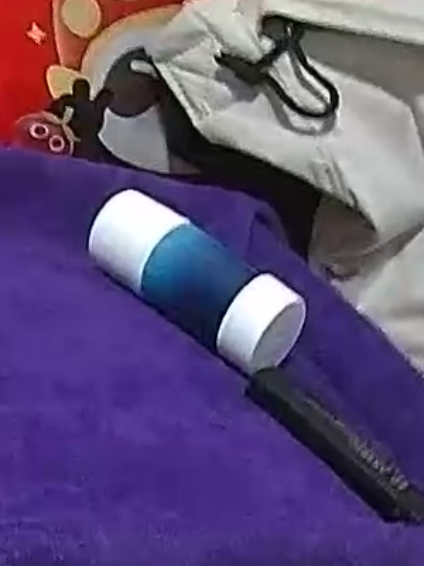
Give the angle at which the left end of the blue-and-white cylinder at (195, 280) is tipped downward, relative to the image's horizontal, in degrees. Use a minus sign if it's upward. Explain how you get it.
Ends: left (97, 214); right (290, 352)
Result: -35
